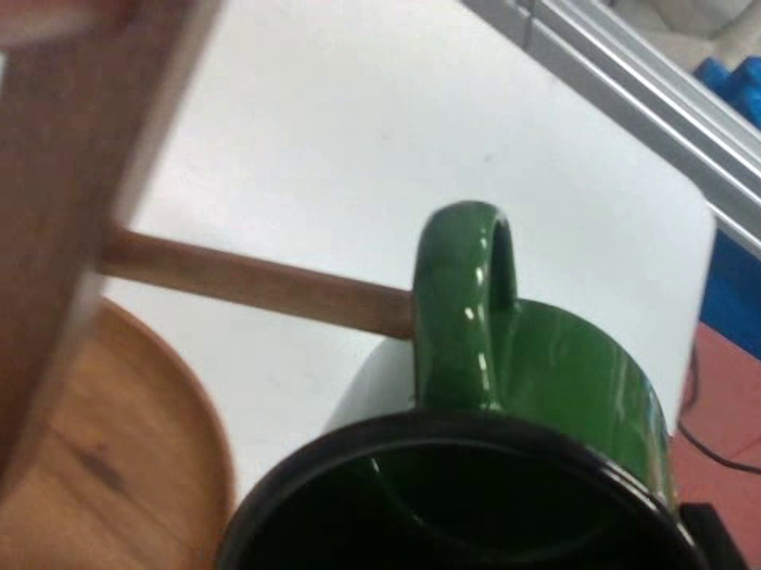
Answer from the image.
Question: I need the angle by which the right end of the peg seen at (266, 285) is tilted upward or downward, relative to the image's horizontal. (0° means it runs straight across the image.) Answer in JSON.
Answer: {"direction": "down", "degrees": 12}

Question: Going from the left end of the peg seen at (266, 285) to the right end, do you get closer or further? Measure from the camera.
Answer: closer

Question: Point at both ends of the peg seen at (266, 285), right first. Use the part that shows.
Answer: (415, 317) and (102, 250)

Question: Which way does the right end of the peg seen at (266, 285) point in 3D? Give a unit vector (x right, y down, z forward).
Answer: (0.94, 0.19, -0.29)

